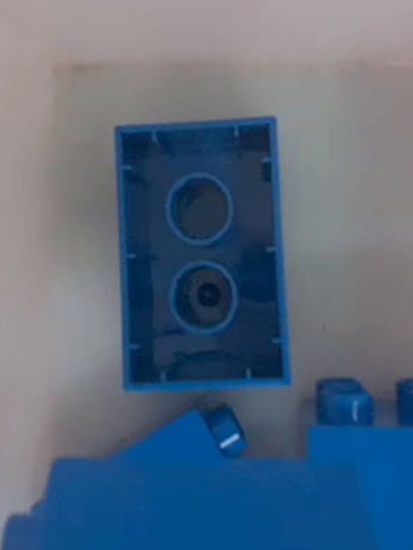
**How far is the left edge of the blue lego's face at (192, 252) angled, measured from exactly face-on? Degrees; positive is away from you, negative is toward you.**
7

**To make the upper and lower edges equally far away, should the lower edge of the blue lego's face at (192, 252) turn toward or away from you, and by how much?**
0°.

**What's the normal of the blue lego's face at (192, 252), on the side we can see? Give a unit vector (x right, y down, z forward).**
[-0.11, 0.03, -0.99]

